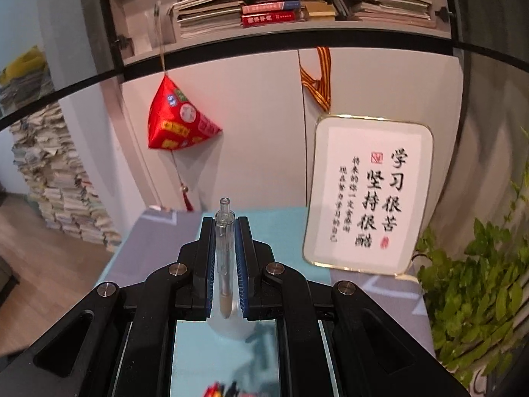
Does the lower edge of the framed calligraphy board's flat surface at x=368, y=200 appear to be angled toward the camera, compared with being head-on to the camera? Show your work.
Normal (right, down, forward): [-0.36, 0.22, -0.91]
Result: no
